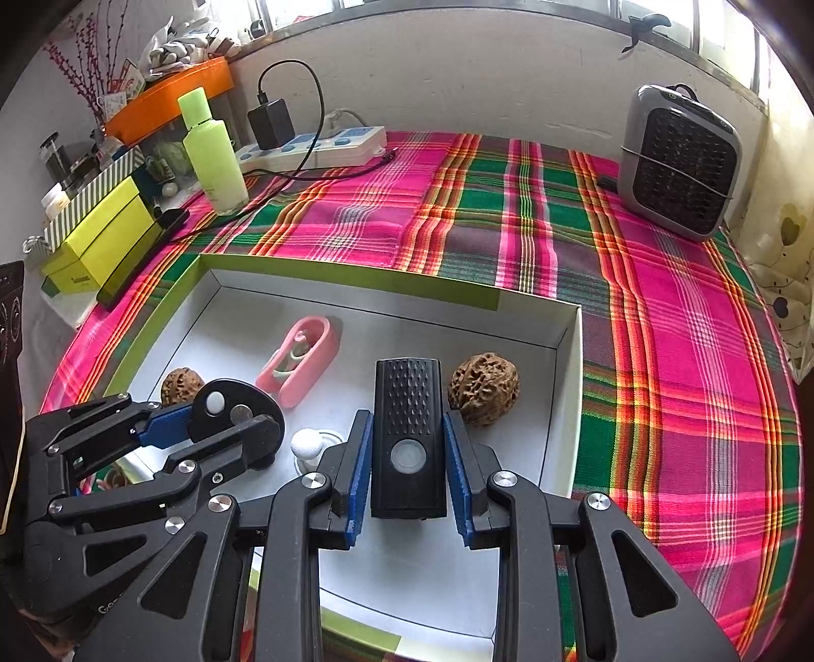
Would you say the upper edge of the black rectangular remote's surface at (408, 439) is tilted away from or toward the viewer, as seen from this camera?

away

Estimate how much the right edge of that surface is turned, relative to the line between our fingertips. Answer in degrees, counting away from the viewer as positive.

-4

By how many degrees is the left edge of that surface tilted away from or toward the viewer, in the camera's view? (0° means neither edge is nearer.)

away by 3 degrees

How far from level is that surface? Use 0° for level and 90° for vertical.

3 degrees

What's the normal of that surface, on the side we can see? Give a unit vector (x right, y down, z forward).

(-0.06, -0.58, -0.81)

